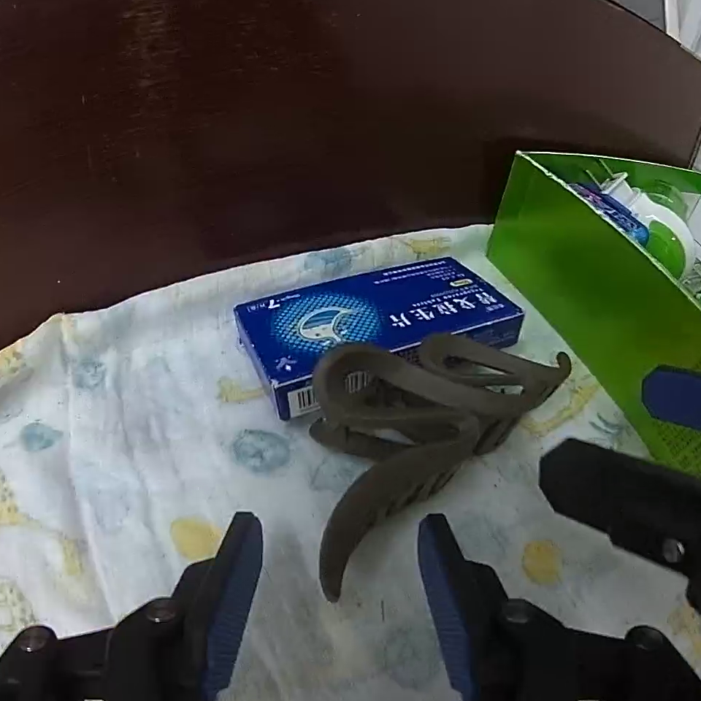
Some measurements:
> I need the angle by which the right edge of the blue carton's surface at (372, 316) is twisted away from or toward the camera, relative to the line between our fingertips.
away by 1 degree
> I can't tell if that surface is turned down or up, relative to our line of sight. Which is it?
up
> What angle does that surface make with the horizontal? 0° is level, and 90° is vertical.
5 degrees
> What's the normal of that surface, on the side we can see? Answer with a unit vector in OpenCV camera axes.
[0.03, -0.72, -0.70]
